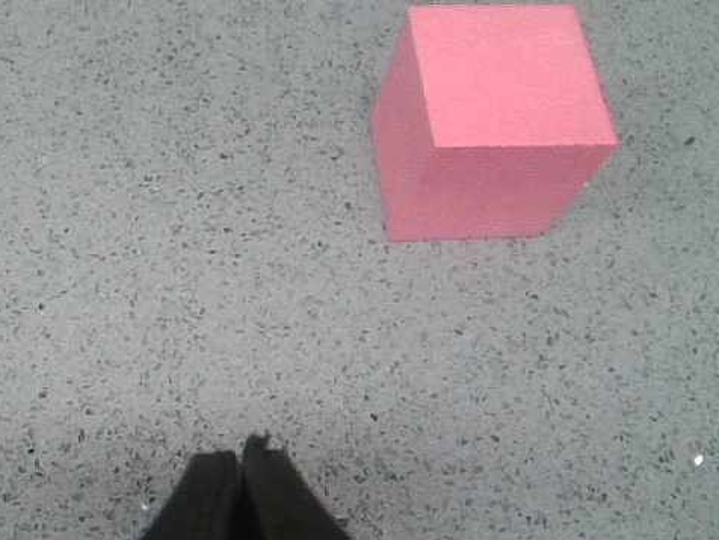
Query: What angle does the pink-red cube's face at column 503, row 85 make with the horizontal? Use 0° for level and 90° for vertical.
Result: 1 degree.
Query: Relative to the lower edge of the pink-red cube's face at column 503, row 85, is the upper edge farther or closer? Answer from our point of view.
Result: Farther.
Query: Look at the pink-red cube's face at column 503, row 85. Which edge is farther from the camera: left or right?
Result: Right.
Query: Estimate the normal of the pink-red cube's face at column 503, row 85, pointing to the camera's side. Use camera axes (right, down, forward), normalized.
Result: x=0.19, y=-0.46, z=-0.87
